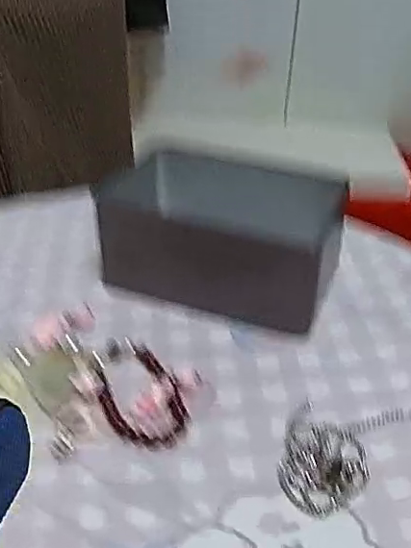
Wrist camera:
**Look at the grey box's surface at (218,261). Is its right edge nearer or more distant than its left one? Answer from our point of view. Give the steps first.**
Normal (right, down, forward): [-0.38, 0.54, -0.75]
Result: Nearer

